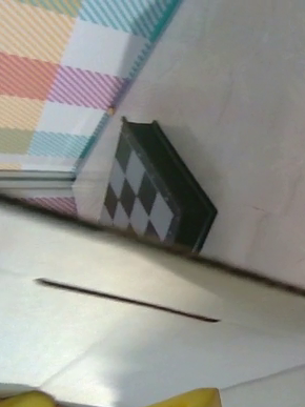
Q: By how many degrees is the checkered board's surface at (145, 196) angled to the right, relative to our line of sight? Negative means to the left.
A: -65
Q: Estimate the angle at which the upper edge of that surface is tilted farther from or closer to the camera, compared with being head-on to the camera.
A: Closer to the camera by 4 deg.
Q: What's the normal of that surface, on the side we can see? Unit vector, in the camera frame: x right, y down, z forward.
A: x=-0.90, y=0.04, z=-0.43
